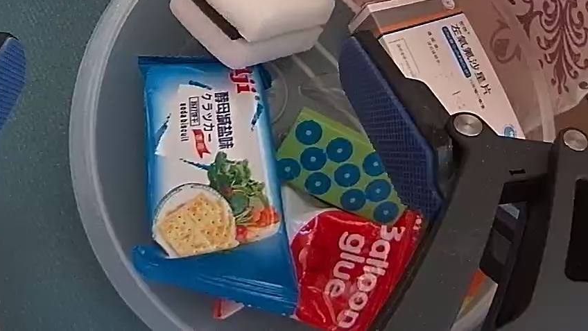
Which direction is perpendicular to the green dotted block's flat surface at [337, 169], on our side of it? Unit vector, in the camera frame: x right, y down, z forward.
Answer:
[-0.07, 0.28, -0.96]
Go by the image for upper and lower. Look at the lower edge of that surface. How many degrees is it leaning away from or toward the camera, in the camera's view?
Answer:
17 degrees away
